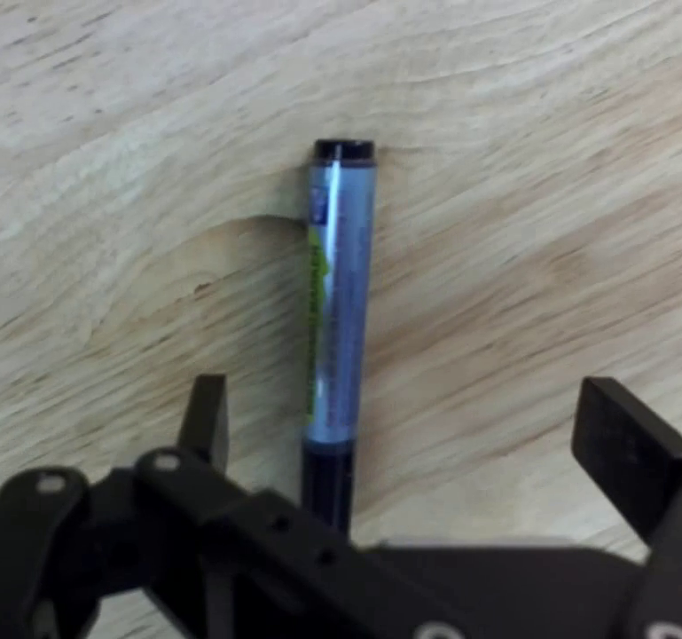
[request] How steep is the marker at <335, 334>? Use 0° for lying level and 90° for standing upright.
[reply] 2 degrees.
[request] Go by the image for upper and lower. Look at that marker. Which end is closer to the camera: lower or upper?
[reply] Upper.
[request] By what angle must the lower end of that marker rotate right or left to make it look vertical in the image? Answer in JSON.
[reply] {"turn": "right", "degrees": 3}
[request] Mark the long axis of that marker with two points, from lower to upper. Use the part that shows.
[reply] <326, 531> and <344, 139>
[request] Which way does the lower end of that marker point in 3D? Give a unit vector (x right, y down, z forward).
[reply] x=-0.04, y=0.96, z=0.27
